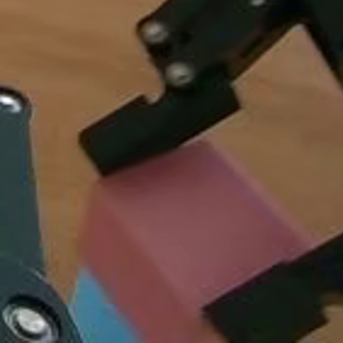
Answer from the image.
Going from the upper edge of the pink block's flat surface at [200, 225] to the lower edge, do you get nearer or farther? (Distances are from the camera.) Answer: nearer
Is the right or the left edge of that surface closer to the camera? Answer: the left edge
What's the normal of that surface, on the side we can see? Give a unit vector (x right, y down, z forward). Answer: x=0.16, y=-0.52, z=-0.84
